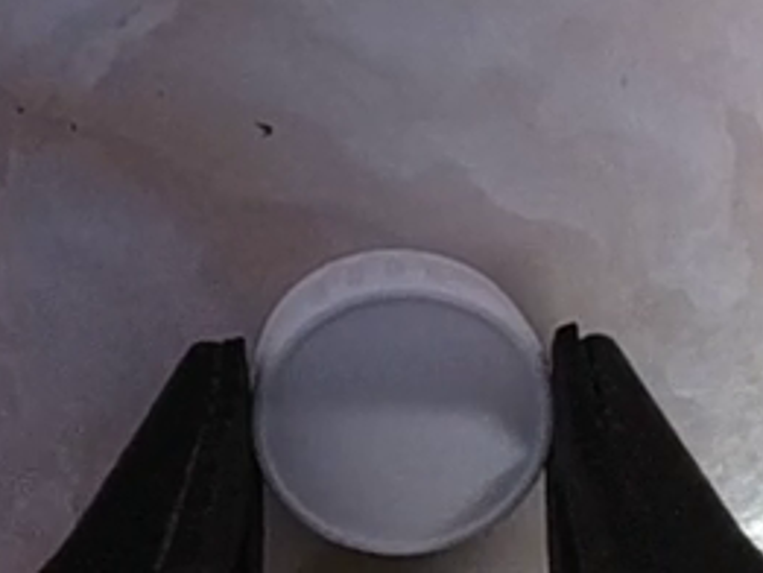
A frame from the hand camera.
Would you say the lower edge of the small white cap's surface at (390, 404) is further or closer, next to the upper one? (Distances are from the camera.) Further
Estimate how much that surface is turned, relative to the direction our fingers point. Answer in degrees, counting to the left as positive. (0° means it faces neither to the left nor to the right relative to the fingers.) -2
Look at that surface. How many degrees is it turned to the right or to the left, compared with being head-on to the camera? 1 degree right
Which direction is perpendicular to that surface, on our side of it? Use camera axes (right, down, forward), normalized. (0.01, 0.24, -0.97)
